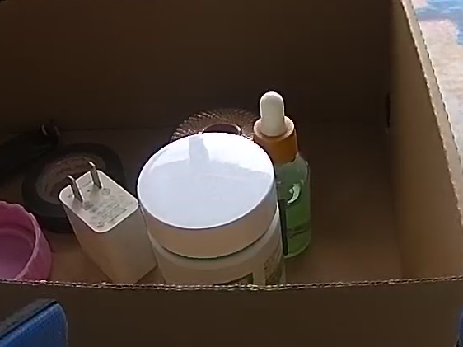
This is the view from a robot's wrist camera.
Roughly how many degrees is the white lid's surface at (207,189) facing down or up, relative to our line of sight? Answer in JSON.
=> {"direction": "up", "degrees": 41}
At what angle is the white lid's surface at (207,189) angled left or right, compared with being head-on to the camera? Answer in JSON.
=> {"direction": "left", "degrees": 9}
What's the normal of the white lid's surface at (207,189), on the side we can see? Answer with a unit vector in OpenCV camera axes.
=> x=-0.09, y=-0.67, z=-0.74
